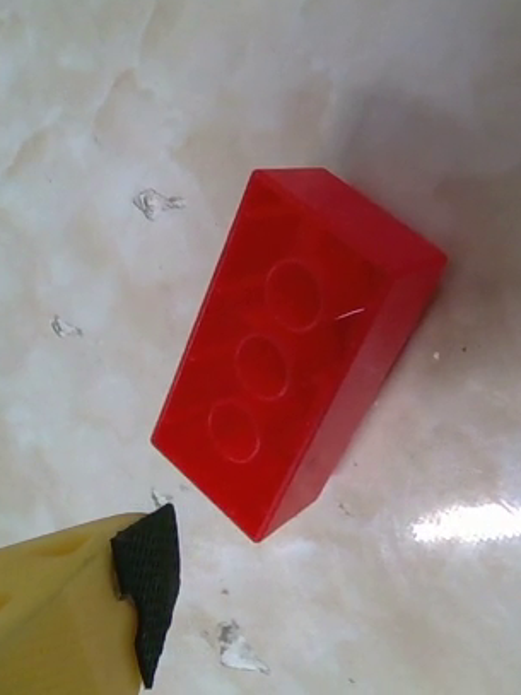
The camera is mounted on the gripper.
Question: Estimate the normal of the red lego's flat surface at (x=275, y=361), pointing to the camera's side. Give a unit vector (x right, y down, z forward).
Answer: [-0.67, 0.24, -0.70]

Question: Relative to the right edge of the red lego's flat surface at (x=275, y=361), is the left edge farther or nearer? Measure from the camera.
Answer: farther

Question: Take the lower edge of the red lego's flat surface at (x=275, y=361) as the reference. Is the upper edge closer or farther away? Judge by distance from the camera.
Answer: closer

